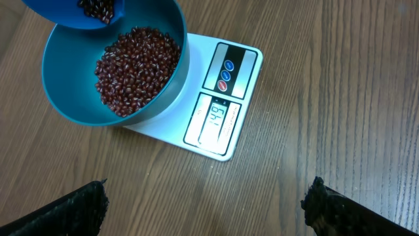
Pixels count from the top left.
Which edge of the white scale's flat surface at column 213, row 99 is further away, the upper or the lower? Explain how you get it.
Normal (right, down, forward): (-0.13, -0.20, -0.97)
Result: The upper edge
